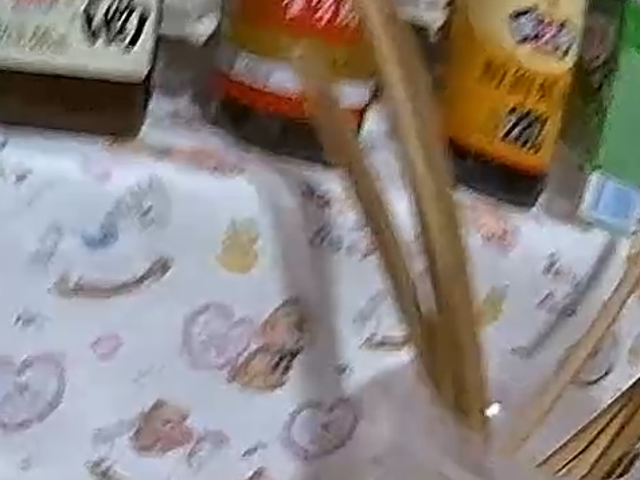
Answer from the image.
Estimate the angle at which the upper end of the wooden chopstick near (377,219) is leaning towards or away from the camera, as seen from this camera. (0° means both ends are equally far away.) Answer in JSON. {"direction": "towards", "degrees": 15}
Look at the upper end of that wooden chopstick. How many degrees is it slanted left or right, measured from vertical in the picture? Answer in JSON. {"direction": "left", "degrees": 23}
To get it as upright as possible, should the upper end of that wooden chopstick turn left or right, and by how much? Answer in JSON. {"turn": "right", "degrees": 39}
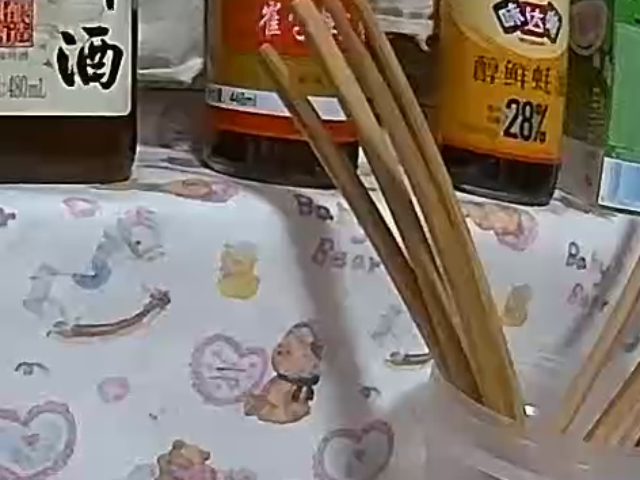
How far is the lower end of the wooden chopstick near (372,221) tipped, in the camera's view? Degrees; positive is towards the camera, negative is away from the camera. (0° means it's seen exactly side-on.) -5
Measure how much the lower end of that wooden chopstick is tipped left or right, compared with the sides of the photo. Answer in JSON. {"direction": "right", "degrees": 31}
